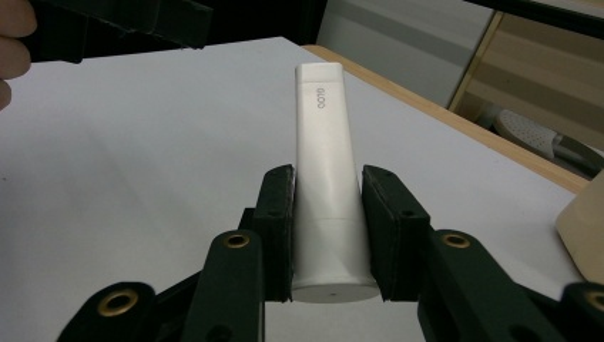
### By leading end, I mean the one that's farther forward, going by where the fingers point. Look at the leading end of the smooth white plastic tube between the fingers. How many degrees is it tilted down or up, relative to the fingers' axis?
39° up

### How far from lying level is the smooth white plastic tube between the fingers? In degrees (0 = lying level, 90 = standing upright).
17°

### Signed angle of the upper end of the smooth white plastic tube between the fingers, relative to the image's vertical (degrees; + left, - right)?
5

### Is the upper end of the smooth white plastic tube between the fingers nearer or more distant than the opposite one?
more distant

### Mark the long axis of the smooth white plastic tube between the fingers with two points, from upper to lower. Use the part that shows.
<316, 63> and <335, 302>

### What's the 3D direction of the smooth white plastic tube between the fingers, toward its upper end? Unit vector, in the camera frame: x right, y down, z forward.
(-0.02, -0.83, 0.55)

